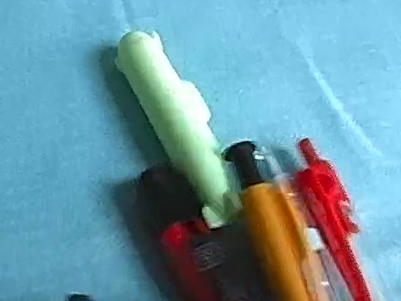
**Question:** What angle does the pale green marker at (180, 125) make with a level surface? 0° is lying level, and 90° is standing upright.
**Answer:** 0°

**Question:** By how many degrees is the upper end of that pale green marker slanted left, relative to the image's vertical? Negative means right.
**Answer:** 28

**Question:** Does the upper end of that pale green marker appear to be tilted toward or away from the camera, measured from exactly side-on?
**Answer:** away

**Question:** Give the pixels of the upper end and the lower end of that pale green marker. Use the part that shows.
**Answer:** (129, 31) and (230, 219)

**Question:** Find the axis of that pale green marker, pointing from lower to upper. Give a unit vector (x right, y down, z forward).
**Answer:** [-0.44, -0.81, 0.40]

